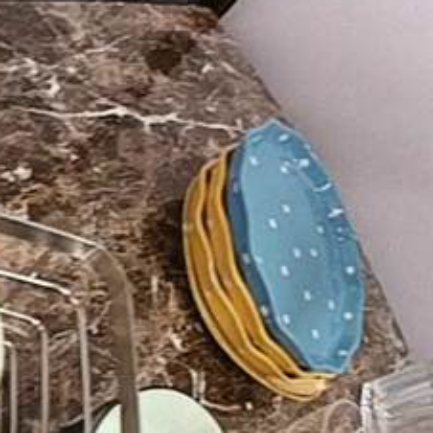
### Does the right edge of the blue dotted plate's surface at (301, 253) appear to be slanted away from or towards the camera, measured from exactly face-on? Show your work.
Normal (right, down, forward): x=0.79, y=-0.31, z=-0.53
Result: away

